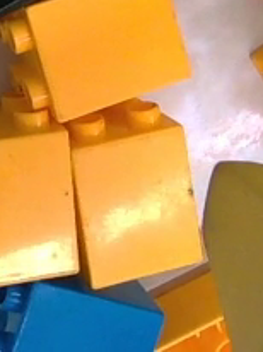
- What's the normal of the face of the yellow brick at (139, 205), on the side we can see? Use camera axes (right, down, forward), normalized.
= x=0.37, y=0.32, z=-0.87
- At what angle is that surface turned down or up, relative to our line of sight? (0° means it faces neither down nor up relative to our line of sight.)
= down by 22°
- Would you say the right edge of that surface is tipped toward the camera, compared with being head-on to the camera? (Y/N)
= N
